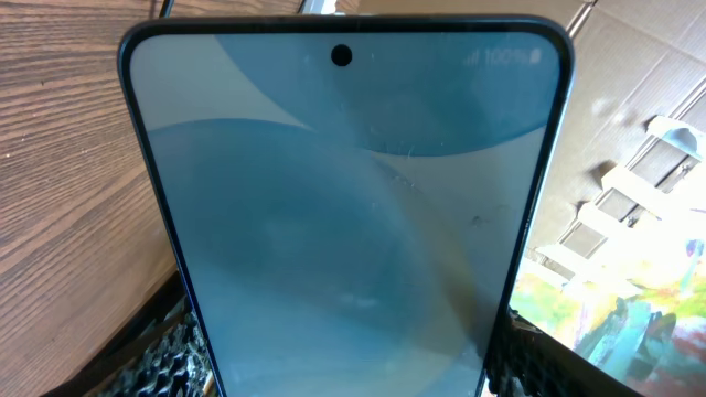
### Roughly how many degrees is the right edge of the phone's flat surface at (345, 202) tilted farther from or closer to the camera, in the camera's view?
2° closer

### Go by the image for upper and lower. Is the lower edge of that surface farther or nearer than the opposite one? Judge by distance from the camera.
farther

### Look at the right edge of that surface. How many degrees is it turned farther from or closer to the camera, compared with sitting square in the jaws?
0°

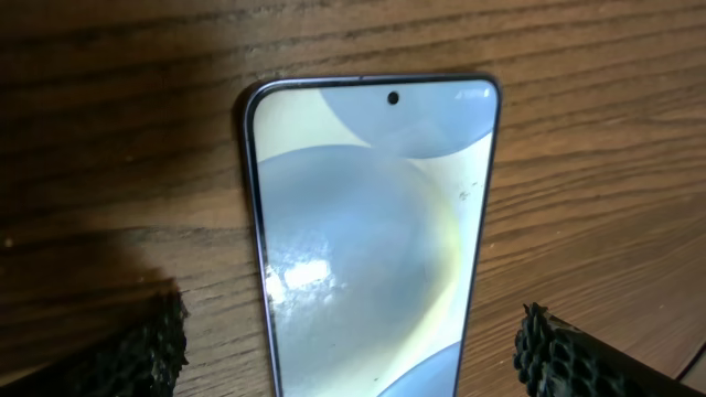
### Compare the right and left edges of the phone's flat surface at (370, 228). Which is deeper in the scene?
right

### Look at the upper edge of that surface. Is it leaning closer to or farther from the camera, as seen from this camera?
closer

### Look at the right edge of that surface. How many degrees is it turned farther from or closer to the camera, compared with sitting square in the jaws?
23° farther

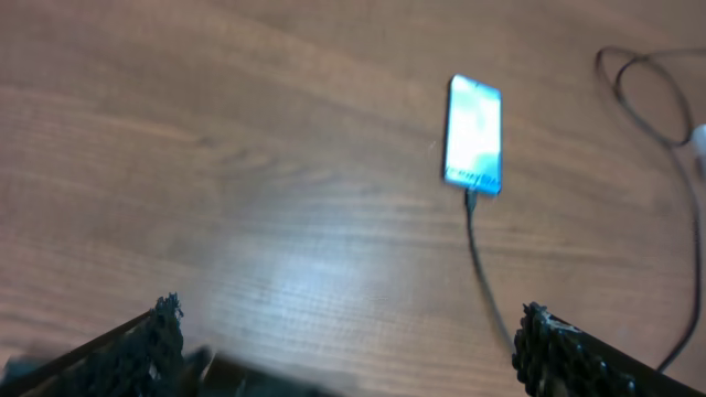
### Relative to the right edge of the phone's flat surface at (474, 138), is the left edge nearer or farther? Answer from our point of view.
nearer

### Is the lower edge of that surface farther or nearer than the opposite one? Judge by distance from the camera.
nearer

